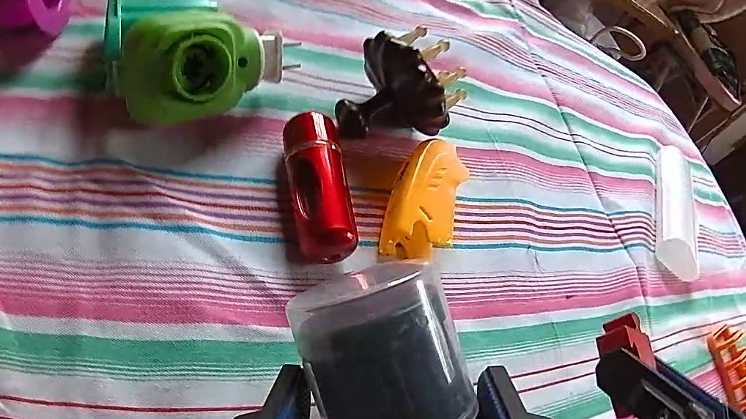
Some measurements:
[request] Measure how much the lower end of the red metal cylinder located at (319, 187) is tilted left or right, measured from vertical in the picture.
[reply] 8 degrees right
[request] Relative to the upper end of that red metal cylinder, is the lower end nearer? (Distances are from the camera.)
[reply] Yes
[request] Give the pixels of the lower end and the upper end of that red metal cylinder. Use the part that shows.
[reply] (331, 264) and (309, 111)
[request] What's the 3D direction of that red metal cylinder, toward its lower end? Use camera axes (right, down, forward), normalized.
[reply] [0.18, 0.88, -0.44]
